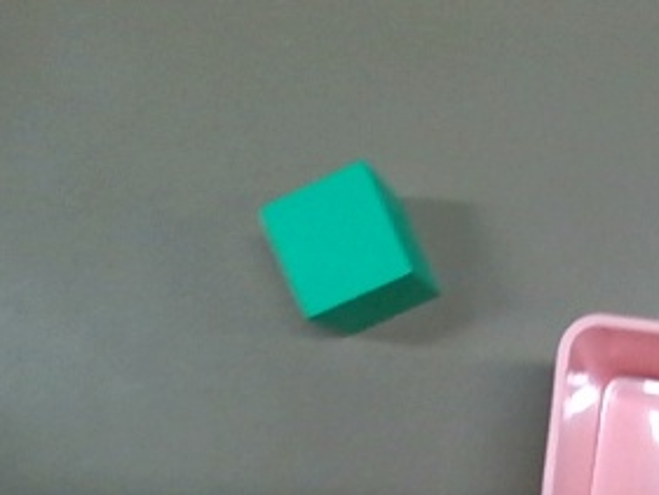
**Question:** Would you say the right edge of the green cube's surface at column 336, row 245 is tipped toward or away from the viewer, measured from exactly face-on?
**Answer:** toward

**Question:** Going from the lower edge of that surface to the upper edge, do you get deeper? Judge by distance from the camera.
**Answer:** yes

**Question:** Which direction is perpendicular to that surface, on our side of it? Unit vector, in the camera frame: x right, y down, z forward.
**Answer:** x=-0.36, y=-0.17, z=-0.92

